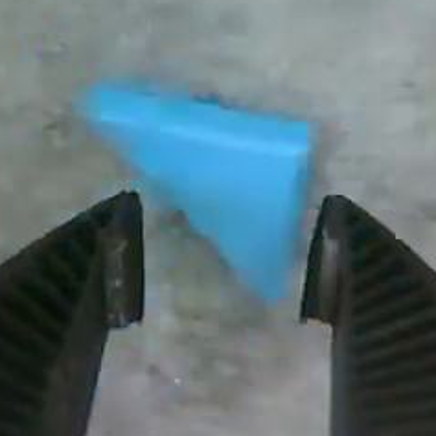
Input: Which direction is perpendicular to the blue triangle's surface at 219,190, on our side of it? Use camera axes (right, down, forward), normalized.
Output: x=-0.22, y=0.69, z=-0.69
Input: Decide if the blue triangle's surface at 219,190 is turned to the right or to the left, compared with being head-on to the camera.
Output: left
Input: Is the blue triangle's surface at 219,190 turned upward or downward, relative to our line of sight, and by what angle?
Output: down by 43°
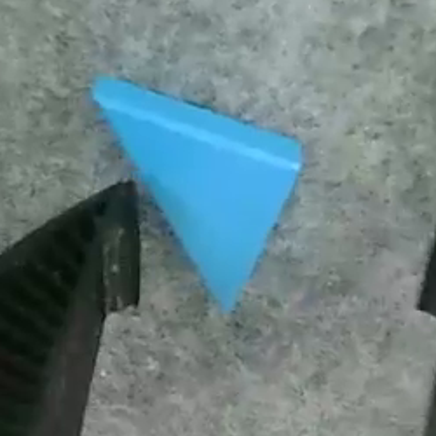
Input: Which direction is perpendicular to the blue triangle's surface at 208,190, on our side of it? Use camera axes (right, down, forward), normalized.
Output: x=-0.10, y=0.66, z=-0.75
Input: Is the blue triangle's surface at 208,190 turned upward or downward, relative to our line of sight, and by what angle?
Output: down by 39°
